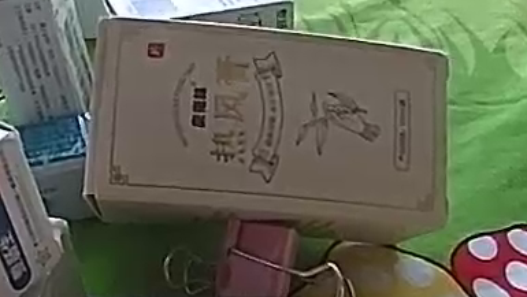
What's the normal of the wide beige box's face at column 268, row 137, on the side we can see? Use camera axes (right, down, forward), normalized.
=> [0.15, -0.24, -0.96]
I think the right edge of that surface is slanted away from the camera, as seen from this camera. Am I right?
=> Yes
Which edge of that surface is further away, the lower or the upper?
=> Upper
